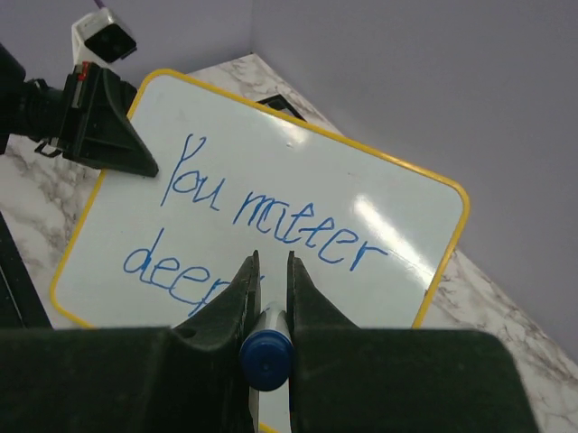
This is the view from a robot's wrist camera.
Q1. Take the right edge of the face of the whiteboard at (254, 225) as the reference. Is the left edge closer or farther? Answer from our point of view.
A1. farther

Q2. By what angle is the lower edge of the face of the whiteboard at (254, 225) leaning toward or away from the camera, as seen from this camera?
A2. toward the camera by 4 degrees

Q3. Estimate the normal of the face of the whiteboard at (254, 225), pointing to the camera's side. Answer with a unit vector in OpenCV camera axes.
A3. (-0.17, -0.10, -0.98)

